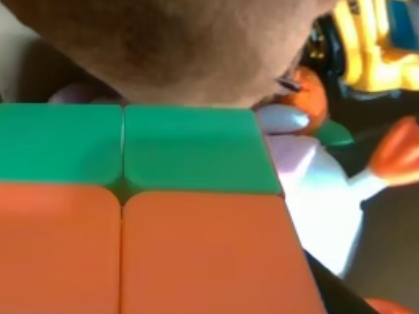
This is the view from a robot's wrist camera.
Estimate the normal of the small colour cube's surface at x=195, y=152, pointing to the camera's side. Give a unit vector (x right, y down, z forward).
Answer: [0.15, -0.76, -0.63]
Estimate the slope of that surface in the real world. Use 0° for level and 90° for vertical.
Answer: 75 deg
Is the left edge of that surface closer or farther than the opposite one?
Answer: closer
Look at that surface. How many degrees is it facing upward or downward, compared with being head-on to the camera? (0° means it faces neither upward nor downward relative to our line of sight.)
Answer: 51 deg upward
